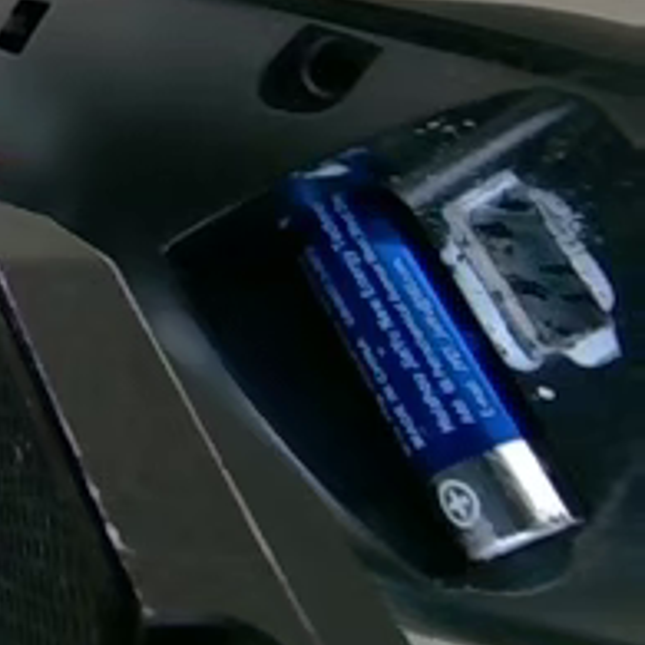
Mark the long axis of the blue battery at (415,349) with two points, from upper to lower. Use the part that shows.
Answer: (315,170) and (526,548)
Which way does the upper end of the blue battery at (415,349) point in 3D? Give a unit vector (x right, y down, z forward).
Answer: [-0.40, -0.90, 0.15]
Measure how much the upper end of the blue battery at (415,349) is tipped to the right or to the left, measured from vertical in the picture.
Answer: Left by 29°.
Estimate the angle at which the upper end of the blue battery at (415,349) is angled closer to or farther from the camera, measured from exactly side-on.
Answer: Farther by 7°.
